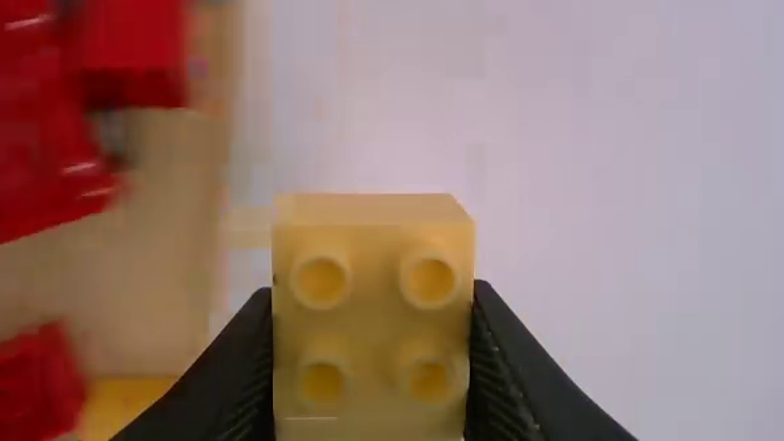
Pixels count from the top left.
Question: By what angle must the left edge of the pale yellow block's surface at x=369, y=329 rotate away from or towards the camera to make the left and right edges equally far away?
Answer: Turn it 1° away from the camera.

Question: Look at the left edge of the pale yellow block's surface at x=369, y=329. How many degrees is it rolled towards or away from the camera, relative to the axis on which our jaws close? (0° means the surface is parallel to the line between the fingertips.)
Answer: 1° towards the camera.

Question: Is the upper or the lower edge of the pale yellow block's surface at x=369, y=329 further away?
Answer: The lower edge.

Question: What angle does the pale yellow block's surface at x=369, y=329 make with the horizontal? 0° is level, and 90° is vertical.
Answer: 10°.

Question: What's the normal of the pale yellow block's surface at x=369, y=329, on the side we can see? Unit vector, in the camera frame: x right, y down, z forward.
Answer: [0.06, 0.21, -0.98]

